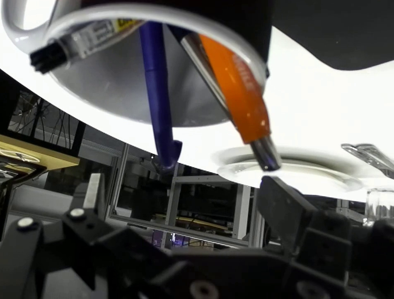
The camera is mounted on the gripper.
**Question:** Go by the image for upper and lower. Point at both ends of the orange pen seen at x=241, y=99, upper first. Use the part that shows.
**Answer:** x=209, y=29 and x=274, y=170

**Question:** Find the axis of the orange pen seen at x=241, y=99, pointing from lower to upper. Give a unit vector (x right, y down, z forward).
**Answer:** x=-0.42, y=-0.87, z=-0.24

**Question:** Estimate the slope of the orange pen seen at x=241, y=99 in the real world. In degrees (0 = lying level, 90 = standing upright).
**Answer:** 46 degrees

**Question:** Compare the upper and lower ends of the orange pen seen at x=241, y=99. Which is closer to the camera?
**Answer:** upper

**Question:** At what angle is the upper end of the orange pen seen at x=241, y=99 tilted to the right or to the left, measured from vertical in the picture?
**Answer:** 25 degrees left

